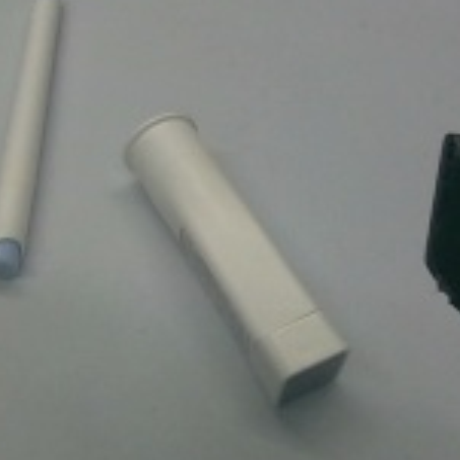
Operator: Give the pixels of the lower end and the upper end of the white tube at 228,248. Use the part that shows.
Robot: 319,387 and 145,123
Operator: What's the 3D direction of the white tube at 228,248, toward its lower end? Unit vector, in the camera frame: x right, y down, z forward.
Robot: (0.48, 0.73, -0.49)
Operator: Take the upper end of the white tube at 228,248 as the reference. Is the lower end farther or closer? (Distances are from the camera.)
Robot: Closer.
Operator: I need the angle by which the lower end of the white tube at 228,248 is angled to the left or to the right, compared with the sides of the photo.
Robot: To the right by 33°.
